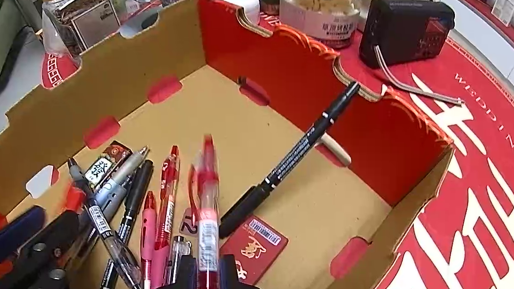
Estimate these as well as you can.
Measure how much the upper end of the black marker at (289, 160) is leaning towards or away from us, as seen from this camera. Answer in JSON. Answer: {"direction": "towards", "degrees": 4}
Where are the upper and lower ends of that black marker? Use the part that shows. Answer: (359, 83) and (217, 235)
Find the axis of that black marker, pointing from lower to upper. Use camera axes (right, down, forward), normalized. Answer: [0.66, -0.74, -0.10]
